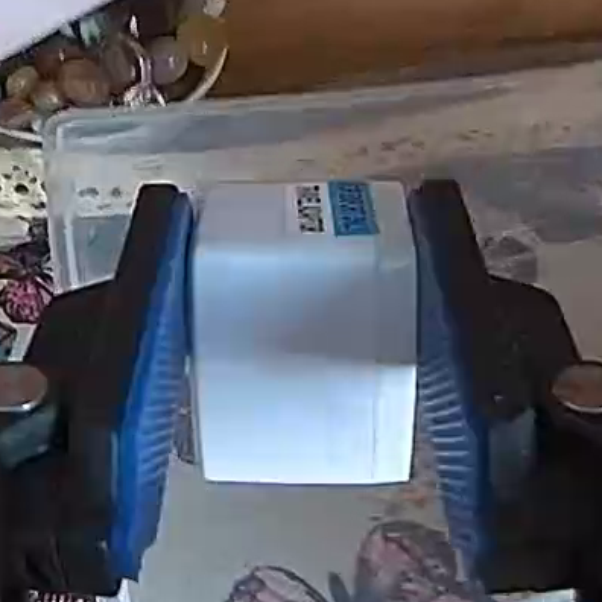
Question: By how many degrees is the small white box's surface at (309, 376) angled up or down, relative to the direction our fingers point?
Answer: 0 degrees

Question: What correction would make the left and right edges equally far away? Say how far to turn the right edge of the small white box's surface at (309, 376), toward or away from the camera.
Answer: turn it 7 degrees toward the camera

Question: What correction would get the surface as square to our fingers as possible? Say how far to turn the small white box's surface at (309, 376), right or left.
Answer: turn it 4 degrees left

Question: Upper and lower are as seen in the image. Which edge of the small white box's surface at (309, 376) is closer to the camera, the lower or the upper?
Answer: the upper edge

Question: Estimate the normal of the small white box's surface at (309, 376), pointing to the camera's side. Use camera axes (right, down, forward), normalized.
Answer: [0.08, 0.58, -0.81]

